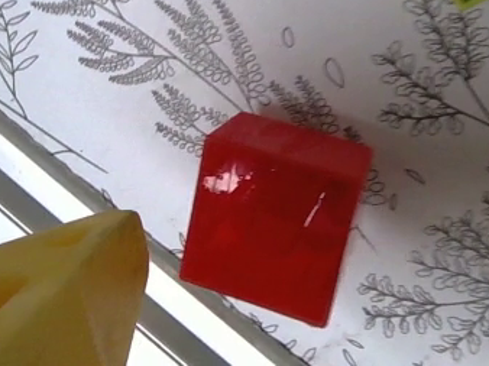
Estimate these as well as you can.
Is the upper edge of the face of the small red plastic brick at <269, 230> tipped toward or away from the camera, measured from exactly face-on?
toward
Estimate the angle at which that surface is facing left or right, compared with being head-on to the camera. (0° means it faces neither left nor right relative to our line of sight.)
left by 19°
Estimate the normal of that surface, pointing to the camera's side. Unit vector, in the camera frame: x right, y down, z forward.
x=-0.33, y=0.34, z=-0.88
